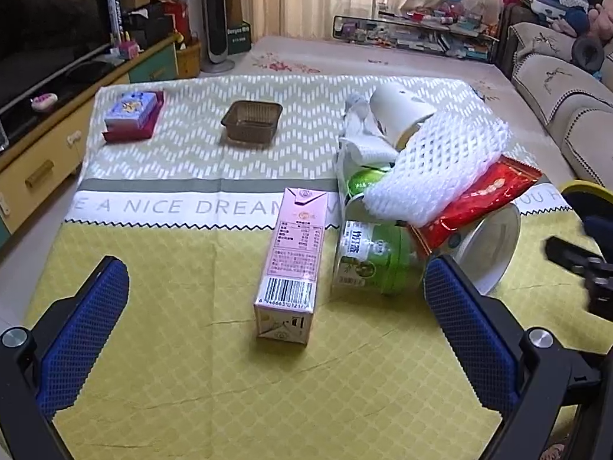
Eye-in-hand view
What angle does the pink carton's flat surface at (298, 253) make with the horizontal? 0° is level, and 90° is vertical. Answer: 1°
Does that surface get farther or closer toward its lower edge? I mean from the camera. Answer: closer
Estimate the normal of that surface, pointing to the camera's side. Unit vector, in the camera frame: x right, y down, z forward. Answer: x=0.06, y=-0.69, z=-0.72
